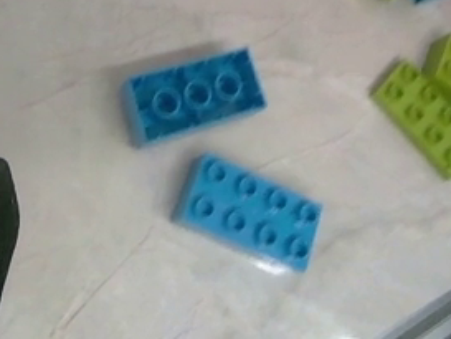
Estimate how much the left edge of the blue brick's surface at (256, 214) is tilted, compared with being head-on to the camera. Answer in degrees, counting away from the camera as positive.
-21
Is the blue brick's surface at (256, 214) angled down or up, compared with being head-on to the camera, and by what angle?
6 degrees up
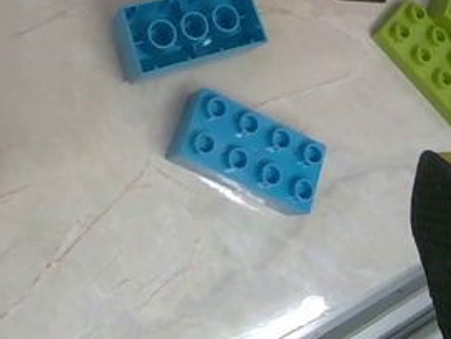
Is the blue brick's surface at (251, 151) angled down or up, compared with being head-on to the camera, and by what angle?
6 degrees up
